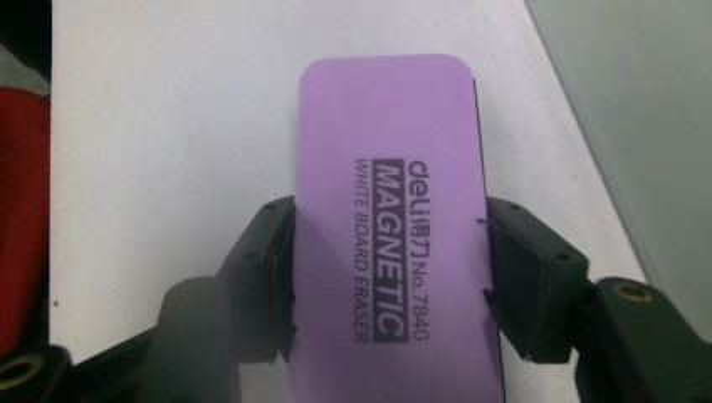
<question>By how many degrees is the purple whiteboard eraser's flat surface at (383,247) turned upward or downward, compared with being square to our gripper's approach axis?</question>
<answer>Upward by 32°.</answer>
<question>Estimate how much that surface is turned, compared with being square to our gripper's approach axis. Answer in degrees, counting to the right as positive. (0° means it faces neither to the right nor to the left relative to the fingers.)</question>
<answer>-5</answer>
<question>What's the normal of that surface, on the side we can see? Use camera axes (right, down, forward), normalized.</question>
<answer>(-0.07, -0.24, -0.97)</answer>
